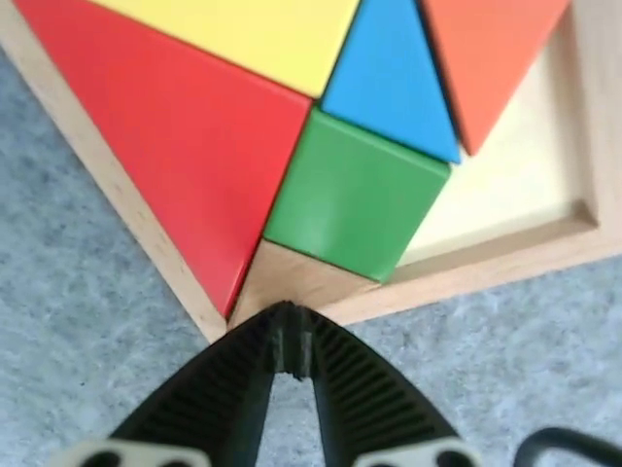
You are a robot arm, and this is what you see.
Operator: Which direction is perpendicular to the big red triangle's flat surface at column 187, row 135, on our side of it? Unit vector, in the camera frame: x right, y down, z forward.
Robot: x=-0.10, y=0.51, z=-0.86
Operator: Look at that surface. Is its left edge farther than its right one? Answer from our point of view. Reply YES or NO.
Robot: YES
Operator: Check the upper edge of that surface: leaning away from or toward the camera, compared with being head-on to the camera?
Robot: toward
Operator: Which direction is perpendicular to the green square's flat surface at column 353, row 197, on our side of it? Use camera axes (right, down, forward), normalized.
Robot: x=-0.09, y=0.50, z=-0.86
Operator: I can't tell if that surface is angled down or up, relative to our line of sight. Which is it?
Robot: down
